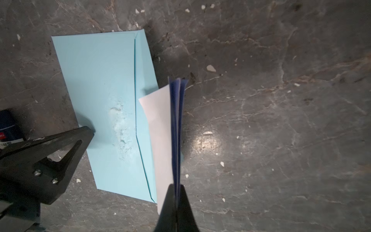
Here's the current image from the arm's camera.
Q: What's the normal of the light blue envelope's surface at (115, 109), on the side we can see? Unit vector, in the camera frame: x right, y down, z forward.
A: (-0.17, 0.36, -0.92)
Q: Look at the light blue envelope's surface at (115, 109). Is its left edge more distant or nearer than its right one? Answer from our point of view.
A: More distant
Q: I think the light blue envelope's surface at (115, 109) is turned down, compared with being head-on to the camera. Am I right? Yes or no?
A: Yes
